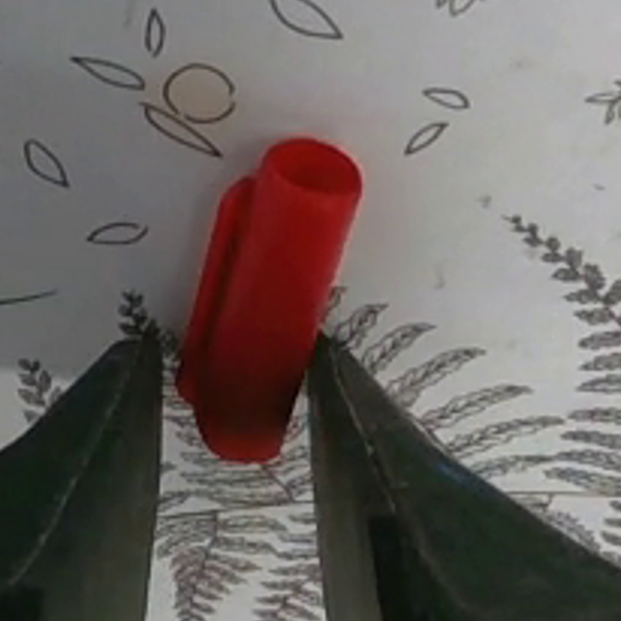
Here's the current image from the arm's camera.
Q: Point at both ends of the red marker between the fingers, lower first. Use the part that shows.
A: (222,458) and (302,136)
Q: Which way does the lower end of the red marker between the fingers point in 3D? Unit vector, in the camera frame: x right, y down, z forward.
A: [-0.21, 0.72, 0.66]
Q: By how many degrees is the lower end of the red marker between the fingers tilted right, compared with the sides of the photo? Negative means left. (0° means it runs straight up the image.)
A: -14
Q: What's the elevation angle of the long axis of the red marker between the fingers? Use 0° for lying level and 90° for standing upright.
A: 1°
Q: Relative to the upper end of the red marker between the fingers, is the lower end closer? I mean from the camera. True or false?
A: false
